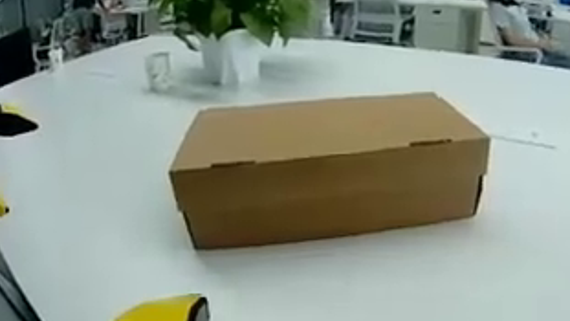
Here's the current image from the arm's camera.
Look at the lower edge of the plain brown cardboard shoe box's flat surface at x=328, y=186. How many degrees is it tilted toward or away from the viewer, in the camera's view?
away from the viewer by 32°
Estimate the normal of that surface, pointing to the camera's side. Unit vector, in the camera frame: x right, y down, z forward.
[0.02, 0.47, -0.88]
